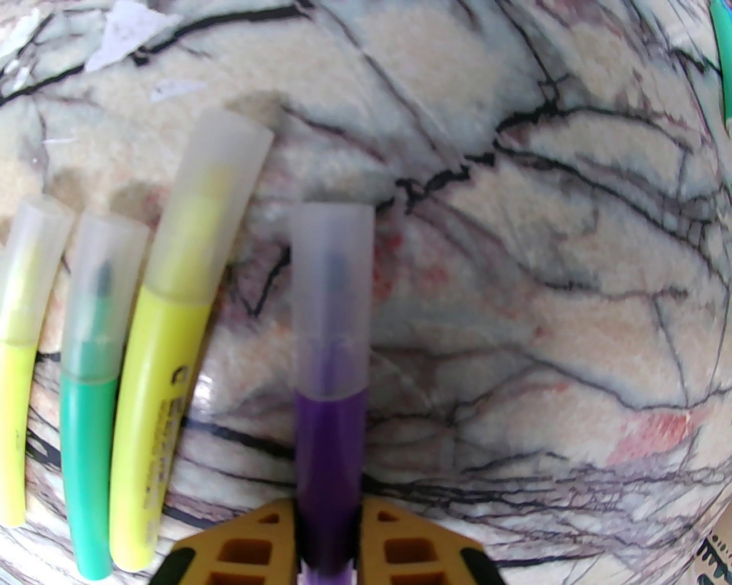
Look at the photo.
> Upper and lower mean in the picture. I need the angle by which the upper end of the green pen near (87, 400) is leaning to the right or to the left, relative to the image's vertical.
4 degrees to the right
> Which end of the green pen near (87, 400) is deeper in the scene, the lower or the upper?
the lower end
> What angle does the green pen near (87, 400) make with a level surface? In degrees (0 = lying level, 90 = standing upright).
4 degrees
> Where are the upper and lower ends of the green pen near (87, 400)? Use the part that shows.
(118, 215) and (96, 580)
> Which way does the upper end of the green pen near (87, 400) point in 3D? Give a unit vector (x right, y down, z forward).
[0.33, -0.94, -0.08]
